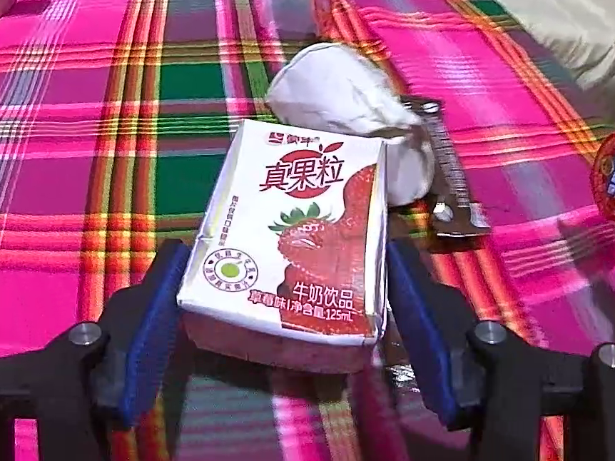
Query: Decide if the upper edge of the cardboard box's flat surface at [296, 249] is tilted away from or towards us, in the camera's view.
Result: away
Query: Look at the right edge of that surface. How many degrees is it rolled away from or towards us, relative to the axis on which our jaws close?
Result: away by 3°
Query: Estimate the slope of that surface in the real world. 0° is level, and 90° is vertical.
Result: 2°
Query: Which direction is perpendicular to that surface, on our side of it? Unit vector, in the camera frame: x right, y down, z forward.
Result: x=0.09, y=-0.55, z=-0.83
